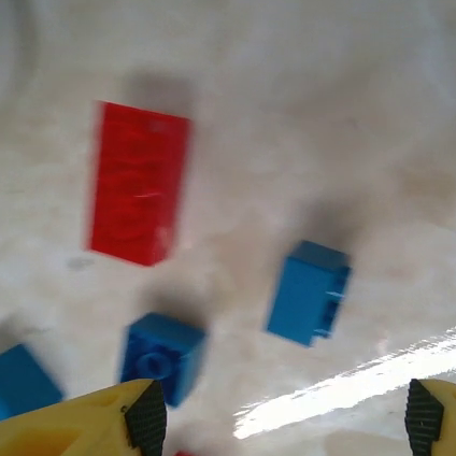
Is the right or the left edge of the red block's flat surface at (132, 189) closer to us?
the right edge
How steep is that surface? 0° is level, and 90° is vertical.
2°
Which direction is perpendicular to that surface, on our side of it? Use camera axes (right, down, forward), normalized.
(-0.40, 0.18, -0.90)
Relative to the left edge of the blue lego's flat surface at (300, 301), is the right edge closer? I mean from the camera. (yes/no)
yes
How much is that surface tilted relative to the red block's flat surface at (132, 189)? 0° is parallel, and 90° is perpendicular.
1°
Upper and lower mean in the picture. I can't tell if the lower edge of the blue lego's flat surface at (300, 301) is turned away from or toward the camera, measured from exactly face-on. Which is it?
away from the camera
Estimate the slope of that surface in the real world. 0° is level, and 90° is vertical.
1°
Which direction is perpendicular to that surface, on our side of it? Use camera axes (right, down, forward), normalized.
(-0.37, 0.18, -0.91)
